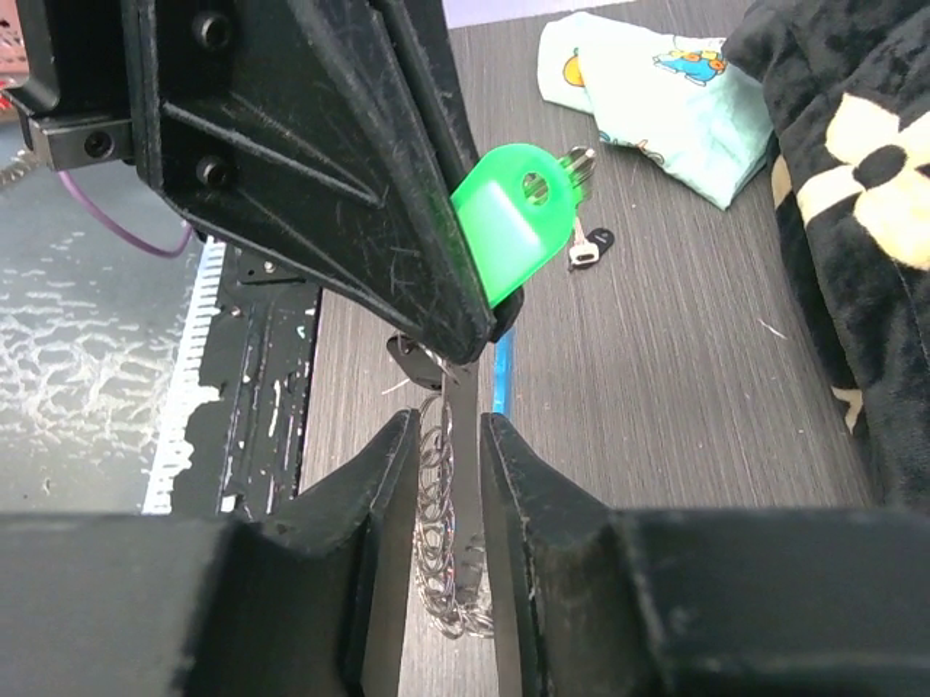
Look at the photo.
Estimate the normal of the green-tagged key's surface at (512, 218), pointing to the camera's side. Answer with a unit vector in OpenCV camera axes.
[-0.57, 0.41, -0.71]

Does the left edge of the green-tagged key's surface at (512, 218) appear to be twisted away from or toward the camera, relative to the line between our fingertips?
away

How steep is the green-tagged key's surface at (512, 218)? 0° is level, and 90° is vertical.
58 degrees

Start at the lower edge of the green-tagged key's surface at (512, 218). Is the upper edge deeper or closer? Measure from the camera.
closer

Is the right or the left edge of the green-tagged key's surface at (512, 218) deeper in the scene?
left

